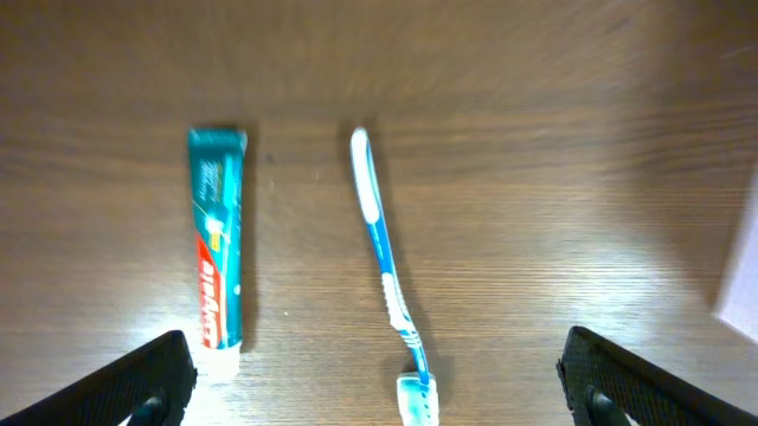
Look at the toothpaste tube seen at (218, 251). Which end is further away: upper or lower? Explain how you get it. Ends: upper (212, 128); lower (225, 379)
Axis, lower to upper (right, down, forward): x=0.03, y=-0.98, z=-0.19
Result: The lower end.
